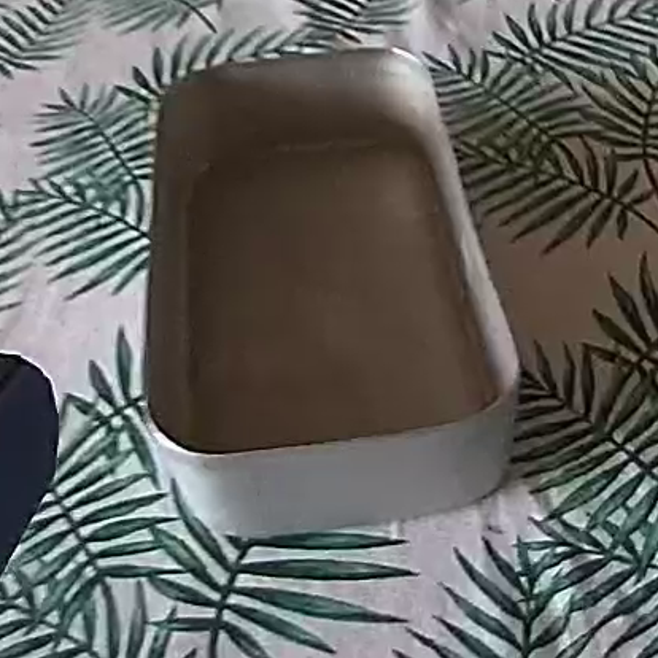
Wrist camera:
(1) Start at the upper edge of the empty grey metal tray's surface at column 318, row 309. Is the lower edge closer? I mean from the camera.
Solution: yes
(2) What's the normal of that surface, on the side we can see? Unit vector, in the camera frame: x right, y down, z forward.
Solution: [-0.10, -0.62, -0.78]
